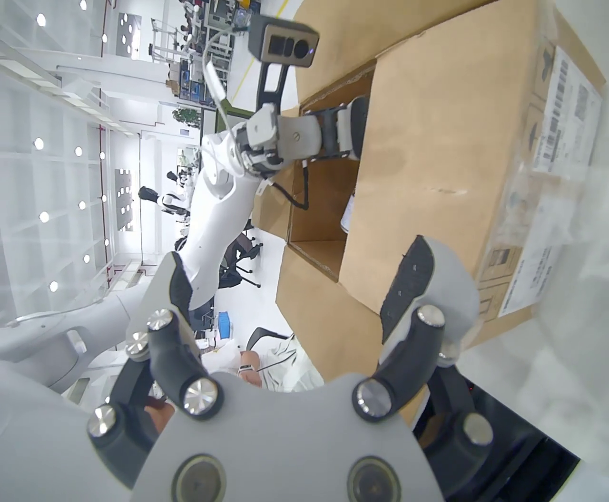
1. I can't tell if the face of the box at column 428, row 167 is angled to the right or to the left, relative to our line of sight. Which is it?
to the left
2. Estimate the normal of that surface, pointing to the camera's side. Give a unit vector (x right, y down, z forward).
[-0.87, 0.06, -0.49]
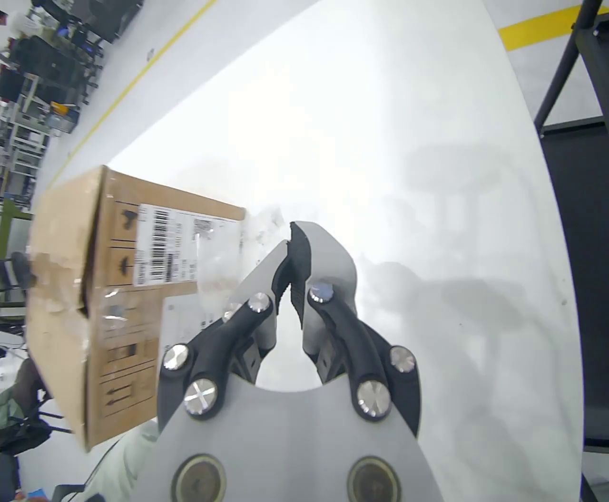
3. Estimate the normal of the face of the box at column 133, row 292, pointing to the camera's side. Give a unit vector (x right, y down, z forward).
[0.86, 0.03, -0.51]
